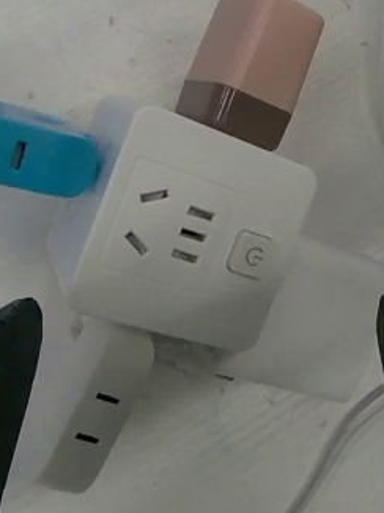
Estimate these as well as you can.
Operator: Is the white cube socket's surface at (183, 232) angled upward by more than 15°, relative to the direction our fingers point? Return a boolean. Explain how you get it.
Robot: Normal (right, down, forward): (0.29, 0.27, -0.92)
Fingers: (0.05, -0.80, 0.60)
Result: True
